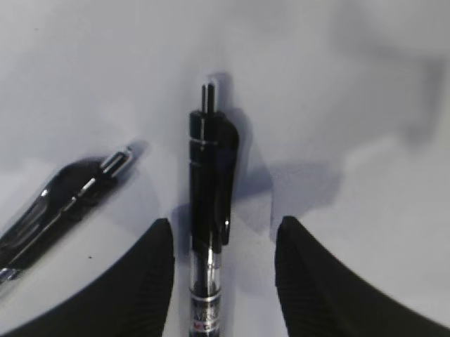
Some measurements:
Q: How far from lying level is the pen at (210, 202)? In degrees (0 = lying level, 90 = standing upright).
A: 2°
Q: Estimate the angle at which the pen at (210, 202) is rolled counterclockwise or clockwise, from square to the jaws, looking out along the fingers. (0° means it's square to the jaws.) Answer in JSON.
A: {"direction": "clockwise", "degrees": 3}
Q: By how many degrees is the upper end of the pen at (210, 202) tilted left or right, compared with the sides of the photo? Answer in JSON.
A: {"direction": "right", "degrees": 3}
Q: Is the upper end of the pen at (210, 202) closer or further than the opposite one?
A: closer
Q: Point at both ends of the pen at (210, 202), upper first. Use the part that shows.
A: (215, 83) and (204, 336)
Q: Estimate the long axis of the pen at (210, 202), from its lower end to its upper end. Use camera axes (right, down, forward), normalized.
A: [0.05, -0.95, -0.31]
